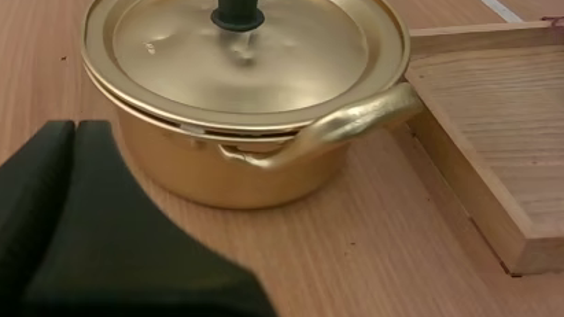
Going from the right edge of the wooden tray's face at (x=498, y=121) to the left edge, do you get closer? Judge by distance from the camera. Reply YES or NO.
YES
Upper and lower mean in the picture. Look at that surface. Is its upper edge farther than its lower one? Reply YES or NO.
YES
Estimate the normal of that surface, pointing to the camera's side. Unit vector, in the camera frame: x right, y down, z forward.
[0.10, -0.70, -0.71]
